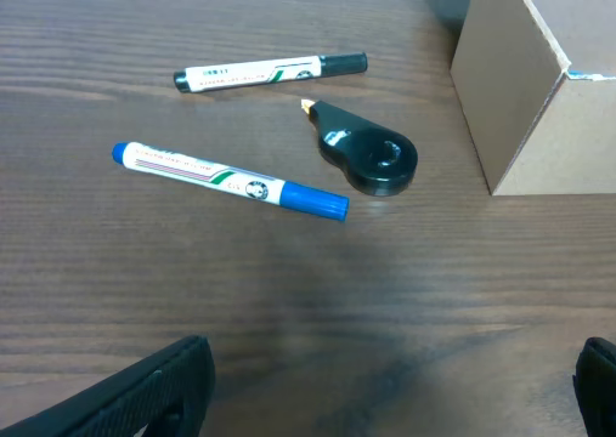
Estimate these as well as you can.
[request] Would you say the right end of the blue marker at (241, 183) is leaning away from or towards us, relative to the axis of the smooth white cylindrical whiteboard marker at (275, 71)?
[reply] Towards
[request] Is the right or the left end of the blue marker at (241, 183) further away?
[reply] Left
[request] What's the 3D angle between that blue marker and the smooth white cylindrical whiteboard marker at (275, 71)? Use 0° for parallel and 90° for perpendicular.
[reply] 32 deg
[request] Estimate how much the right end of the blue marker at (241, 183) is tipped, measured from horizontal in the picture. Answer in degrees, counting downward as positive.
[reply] 14
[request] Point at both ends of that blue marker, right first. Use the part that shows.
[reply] (347, 210) and (113, 150)
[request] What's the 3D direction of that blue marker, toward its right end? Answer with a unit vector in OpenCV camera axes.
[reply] x=0.95, y=0.25, z=-0.18
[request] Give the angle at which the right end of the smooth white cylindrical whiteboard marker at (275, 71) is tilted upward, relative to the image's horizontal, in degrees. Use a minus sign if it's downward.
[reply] 6
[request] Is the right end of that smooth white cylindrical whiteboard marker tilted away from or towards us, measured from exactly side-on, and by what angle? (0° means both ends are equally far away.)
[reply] Away by 7 deg
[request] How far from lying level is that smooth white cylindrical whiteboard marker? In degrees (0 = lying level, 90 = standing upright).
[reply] 1 deg
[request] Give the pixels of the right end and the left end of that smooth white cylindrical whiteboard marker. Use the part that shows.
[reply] (367, 62) and (174, 82)
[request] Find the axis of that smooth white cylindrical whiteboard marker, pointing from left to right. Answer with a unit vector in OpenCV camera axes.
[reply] x=0.97, y=-0.22, z=0.13
